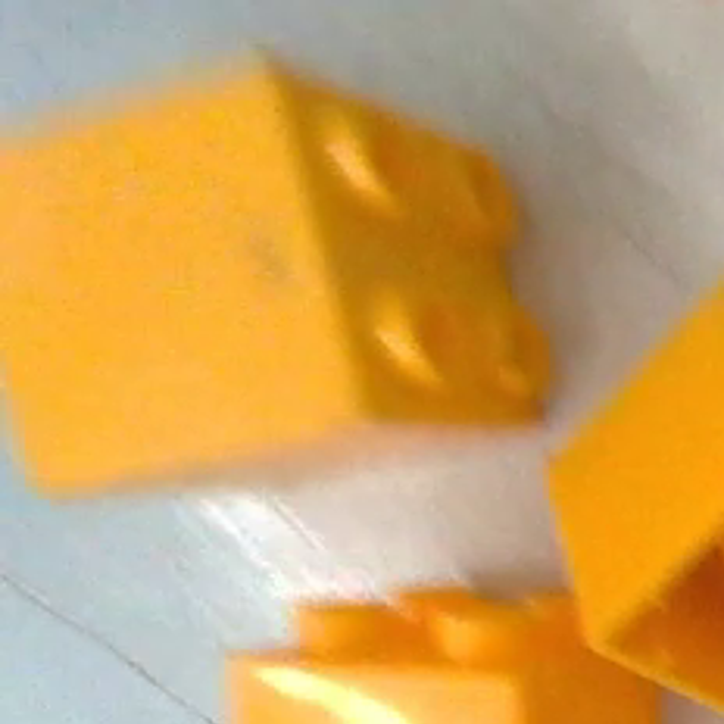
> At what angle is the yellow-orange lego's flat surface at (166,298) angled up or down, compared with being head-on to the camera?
Up by 5 deg
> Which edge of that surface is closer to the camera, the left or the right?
Right
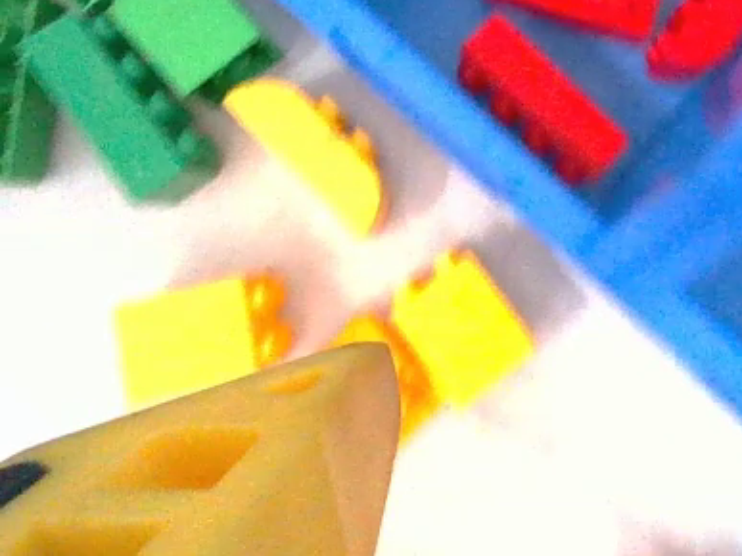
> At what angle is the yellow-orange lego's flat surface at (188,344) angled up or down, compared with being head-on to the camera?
Down by 6 deg
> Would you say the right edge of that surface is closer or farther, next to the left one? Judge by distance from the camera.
Closer
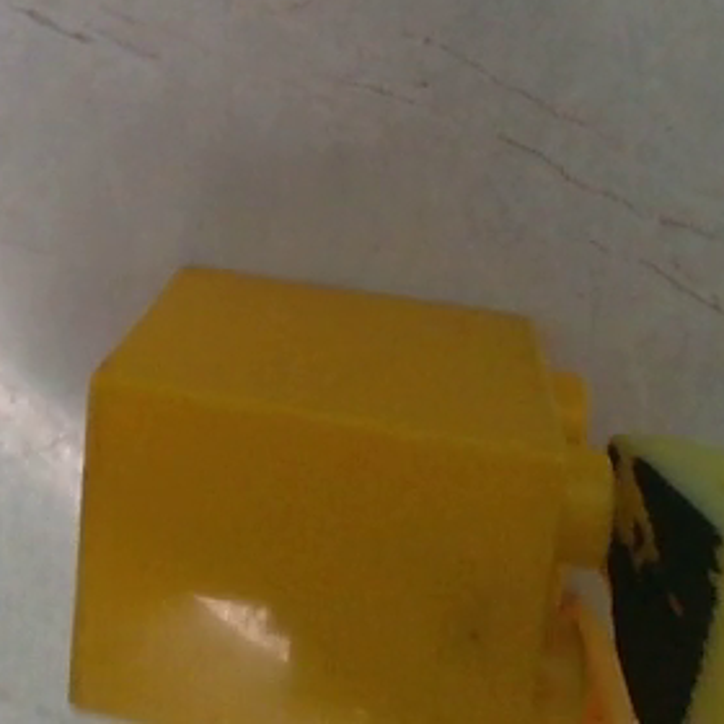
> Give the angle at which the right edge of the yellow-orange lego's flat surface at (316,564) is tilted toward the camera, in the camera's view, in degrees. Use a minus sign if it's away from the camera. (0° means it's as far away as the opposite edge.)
6
